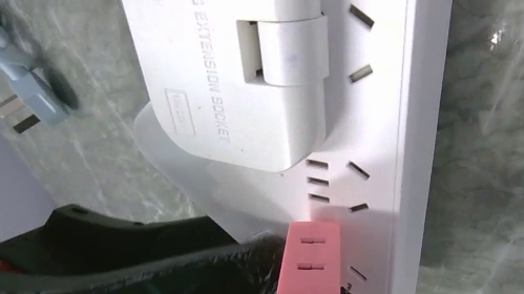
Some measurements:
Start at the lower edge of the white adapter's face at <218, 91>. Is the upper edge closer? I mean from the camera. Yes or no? Yes
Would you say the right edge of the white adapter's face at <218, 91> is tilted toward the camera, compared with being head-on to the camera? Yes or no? Yes
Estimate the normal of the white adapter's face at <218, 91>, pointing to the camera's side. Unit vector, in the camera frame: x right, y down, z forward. (-0.52, 0.42, -0.75)
